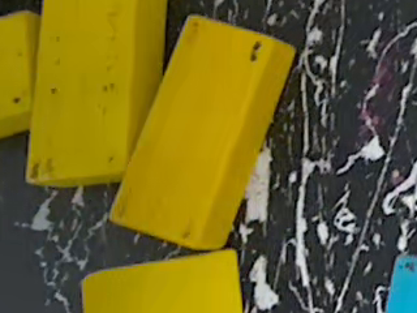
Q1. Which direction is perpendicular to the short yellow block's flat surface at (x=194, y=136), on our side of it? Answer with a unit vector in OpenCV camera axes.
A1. x=-0.55, y=-0.12, z=-0.83

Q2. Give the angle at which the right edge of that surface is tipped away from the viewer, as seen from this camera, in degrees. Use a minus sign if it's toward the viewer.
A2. -34

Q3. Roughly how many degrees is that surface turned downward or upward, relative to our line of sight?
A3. 10° upward

